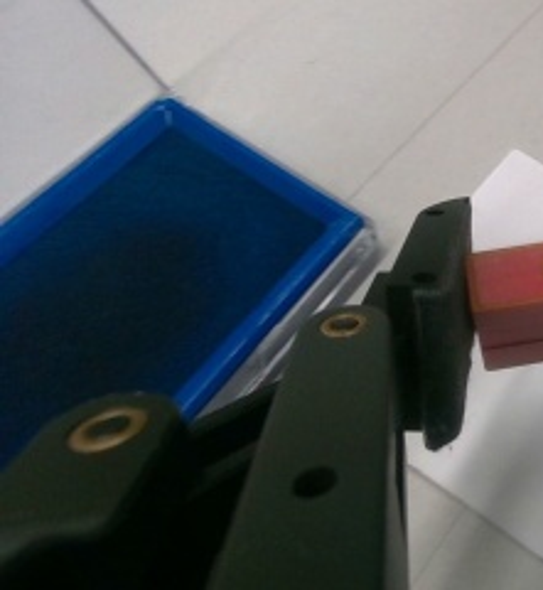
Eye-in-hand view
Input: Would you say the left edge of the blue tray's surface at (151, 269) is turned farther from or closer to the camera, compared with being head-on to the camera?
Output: farther from the camera
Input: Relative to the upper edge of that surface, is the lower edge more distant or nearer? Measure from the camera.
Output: nearer
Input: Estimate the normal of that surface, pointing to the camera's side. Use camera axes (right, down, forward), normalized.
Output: x=-0.32, y=-0.39, z=-0.86
